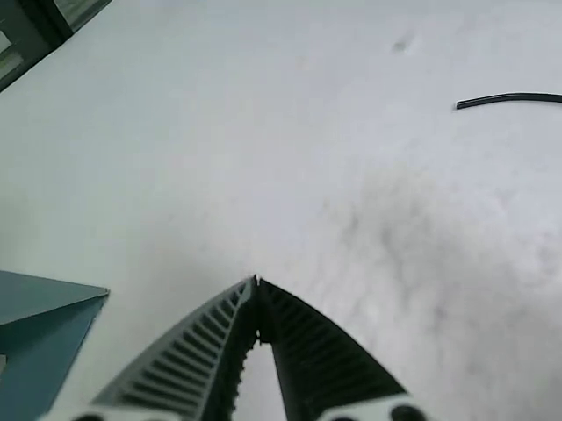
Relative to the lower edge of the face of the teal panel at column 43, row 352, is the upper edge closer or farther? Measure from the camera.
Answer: Farther.
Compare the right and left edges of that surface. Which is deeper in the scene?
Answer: The left edge.
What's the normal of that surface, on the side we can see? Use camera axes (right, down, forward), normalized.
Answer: (-0.13, -0.44, -0.89)
